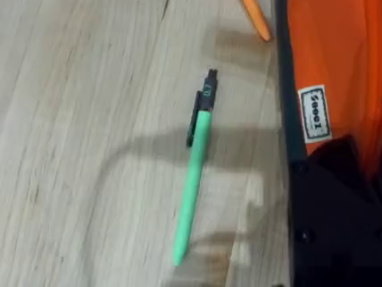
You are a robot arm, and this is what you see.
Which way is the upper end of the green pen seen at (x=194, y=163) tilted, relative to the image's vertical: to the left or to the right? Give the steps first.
Ends: upper (x=209, y=68); lower (x=178, y=265)
Result: to the right
